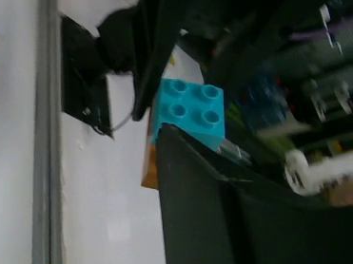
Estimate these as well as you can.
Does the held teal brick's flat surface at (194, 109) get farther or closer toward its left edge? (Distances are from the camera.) Closer
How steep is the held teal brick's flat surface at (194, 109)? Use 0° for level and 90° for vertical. 46 degrees
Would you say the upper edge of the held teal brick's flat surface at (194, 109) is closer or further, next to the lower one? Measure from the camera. Further
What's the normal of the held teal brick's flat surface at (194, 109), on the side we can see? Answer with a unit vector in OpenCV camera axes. [0.25, -0.45, -0.86]
